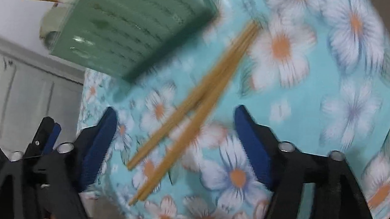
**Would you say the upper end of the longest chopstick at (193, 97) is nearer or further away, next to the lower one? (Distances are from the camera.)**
Nearer.

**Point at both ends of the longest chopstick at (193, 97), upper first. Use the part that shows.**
(254, 22) and (127, 168)

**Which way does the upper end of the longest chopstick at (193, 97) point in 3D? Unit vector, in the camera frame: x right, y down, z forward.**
[0.62, -0.69, -0.36]

